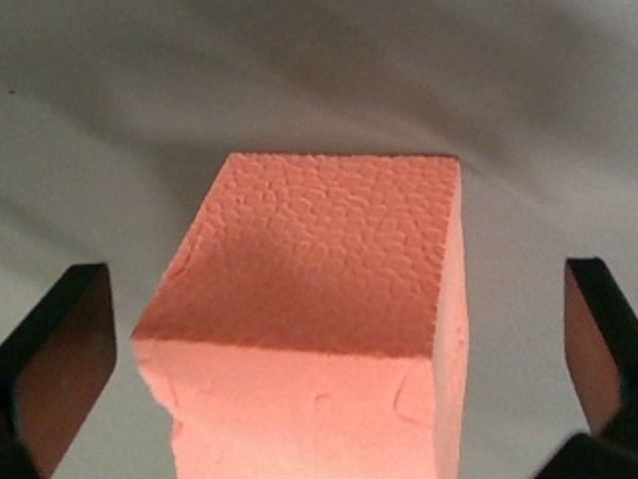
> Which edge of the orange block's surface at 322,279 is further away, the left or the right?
The left edge.
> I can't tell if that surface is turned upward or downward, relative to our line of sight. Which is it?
Upward.
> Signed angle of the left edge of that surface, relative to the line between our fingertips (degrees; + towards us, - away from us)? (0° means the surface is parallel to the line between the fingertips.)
-5
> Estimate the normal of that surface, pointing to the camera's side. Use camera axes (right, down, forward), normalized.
x=-0.14, y=-0.73, z=-0.67
